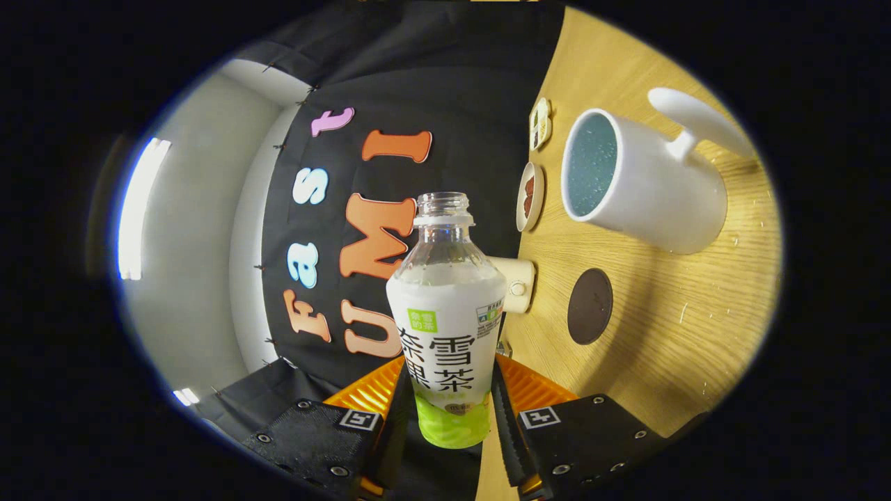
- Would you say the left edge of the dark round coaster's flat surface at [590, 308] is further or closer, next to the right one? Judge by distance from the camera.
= further
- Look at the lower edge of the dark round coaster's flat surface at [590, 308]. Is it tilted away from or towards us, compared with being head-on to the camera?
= towards
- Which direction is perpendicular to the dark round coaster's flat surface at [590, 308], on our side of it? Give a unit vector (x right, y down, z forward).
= x=-0.98, y=-0.16, z=0.09
